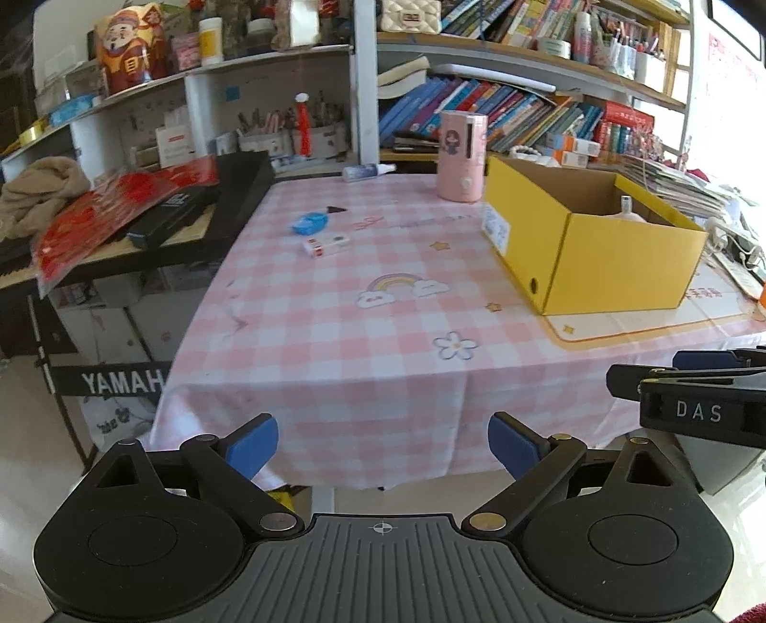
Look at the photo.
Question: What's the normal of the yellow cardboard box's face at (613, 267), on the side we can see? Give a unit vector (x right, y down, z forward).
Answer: (0.08, 0.62, -0.78)

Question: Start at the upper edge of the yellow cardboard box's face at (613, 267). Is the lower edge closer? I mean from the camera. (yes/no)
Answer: No.

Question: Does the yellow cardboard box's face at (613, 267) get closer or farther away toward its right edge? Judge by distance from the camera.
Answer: Farther away.

